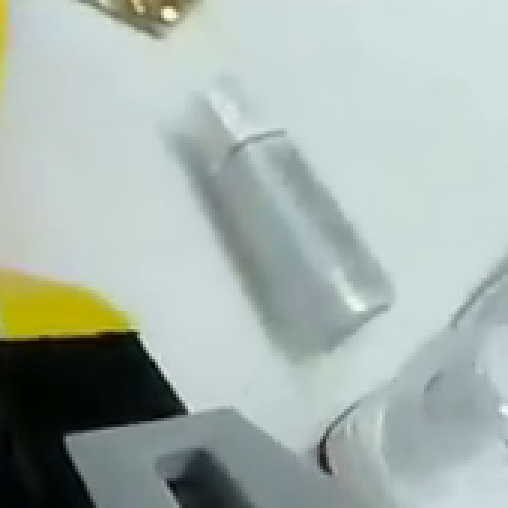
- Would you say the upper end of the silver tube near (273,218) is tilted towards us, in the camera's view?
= no
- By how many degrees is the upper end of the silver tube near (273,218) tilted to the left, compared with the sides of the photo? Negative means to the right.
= 33
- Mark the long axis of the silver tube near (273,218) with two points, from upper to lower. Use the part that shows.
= (192,99) and (346,340)
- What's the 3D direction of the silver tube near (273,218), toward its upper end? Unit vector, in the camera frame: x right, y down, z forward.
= (-0.49, -0.77, 0.41)
